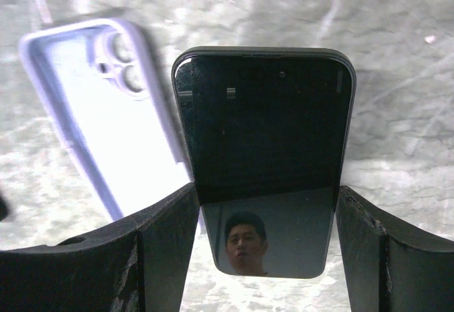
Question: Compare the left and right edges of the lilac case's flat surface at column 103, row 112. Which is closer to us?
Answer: the right edge

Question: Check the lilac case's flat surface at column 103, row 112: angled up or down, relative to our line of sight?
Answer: down

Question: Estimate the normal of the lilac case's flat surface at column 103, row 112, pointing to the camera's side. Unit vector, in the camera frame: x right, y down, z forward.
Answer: [-0.33, 0.45, -0.83]

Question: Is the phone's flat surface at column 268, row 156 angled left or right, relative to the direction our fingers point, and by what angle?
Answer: left by 2 degrees

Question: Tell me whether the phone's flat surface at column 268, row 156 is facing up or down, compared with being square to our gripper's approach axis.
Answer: up

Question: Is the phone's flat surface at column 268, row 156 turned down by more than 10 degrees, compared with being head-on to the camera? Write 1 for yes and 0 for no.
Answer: 1

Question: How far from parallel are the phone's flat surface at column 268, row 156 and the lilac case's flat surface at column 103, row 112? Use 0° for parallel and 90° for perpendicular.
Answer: 9 degrees

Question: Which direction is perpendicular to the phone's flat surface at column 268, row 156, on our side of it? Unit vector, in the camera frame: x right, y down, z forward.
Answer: [-0.19, 0.50, -0.84]

